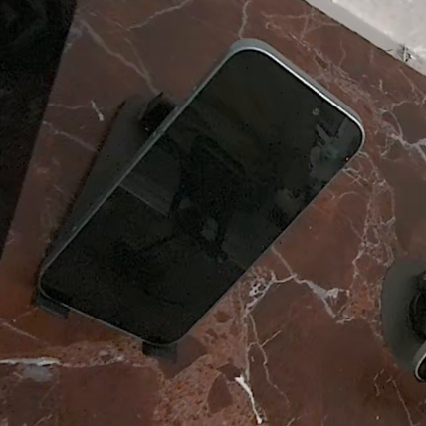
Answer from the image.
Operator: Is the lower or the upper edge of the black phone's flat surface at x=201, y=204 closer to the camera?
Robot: Upper
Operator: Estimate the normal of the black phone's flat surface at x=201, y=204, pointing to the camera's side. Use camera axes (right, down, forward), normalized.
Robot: x=-0.02, y=0.60, z=-0.80
